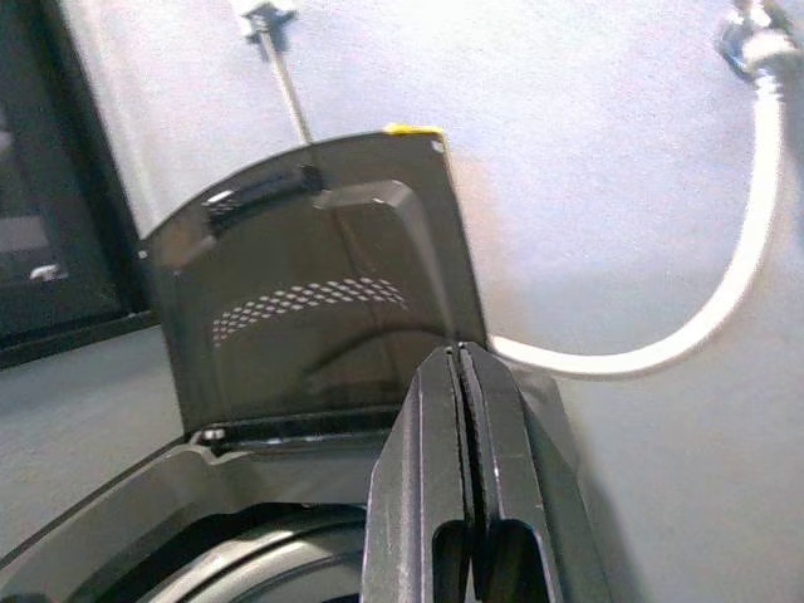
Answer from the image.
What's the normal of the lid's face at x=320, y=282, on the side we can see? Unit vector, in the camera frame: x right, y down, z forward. [-0.44, 0.26, -0.86]
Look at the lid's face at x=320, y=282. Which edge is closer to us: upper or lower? Upper.
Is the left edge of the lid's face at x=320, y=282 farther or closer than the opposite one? Farther.
